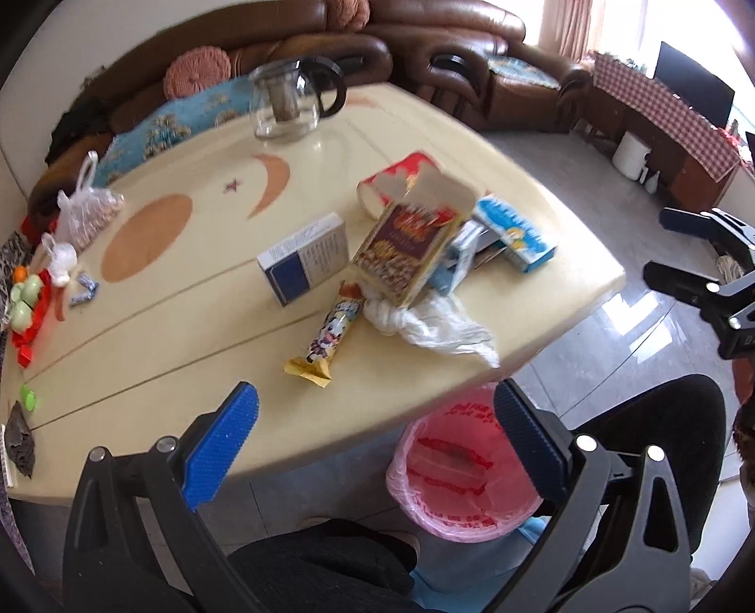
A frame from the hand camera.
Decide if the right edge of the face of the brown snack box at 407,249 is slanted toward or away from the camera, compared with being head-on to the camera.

Toward the camera.

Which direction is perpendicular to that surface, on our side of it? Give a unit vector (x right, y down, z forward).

x=-0.45, y=0.04, z=-0.89

